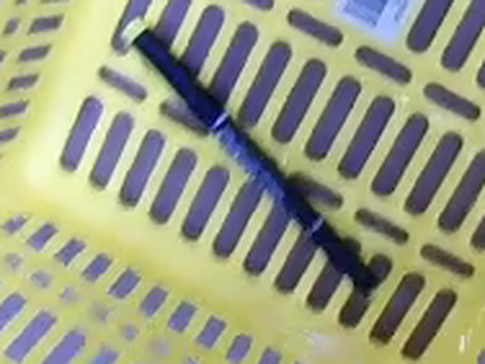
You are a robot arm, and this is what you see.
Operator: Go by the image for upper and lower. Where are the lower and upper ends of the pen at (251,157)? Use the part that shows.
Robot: (373,287) and (130,25)
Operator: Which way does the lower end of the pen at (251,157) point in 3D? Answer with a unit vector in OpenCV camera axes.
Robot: x=0.68, y=0.73, z=0.03
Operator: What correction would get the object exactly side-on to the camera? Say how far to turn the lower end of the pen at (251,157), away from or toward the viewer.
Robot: Turn it 1° toward the viewer.
